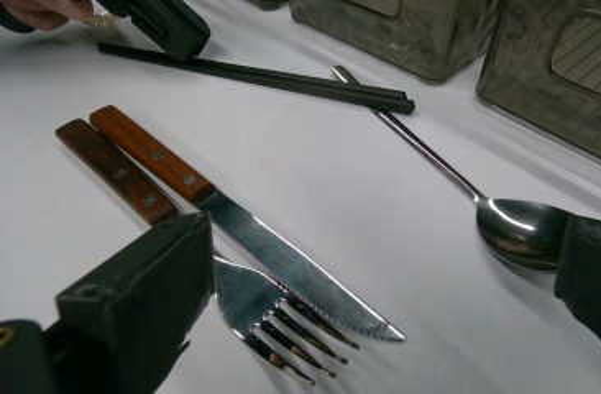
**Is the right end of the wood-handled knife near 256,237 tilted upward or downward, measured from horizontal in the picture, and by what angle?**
39 degrees downward

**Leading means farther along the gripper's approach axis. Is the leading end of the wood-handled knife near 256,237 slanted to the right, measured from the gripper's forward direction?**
No

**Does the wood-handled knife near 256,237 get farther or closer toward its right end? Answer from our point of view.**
Closer

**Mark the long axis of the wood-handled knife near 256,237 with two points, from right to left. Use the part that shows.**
397,350 and 97,110

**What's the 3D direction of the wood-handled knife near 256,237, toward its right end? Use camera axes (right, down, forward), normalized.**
(0.73, 0.51, -0.45)

